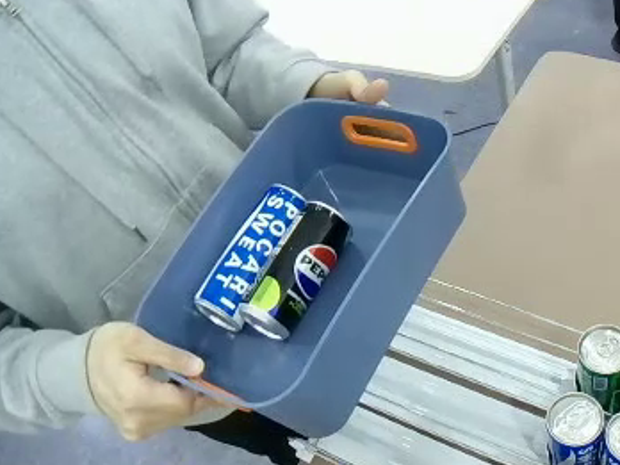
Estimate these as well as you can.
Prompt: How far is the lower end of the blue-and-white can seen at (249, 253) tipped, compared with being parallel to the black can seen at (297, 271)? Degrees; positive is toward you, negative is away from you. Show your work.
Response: Ends: lower (209, 319); upper (292, 189)
Axis, upper to lower (right, down, forward): x=-0.49, y=0.78, z=-0.39
Other ends: lower (260, 332); upper (337, 210)
Other axis, upper to lower: x=-0.52, y=0.79, z=-0.32
Result: 4

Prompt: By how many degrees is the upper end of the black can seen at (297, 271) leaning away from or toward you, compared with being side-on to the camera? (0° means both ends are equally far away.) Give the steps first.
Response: Ends: upper (337, 210); lower (260, 332)
Axis, lower to upper (right, down, forward): x=0.52, y=-0.79, z=0.32
Result: Away by 15°

